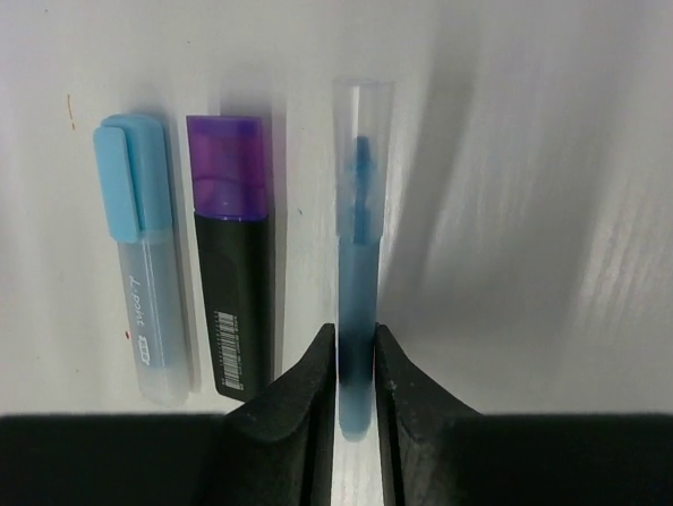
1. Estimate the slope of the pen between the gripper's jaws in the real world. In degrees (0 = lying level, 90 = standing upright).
9°
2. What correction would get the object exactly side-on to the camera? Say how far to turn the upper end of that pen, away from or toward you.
turn it 8° away from me
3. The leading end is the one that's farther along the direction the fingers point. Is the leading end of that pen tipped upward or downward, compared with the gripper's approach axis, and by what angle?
49° upward
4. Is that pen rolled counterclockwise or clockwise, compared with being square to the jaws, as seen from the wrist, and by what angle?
3° clockwise
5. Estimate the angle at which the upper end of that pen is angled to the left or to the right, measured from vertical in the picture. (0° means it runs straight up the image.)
2° to the right
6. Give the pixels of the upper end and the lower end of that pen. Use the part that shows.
(363, 79) and (353, 439)
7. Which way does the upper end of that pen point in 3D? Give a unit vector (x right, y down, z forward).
[0.02, -1.00, -0.10]
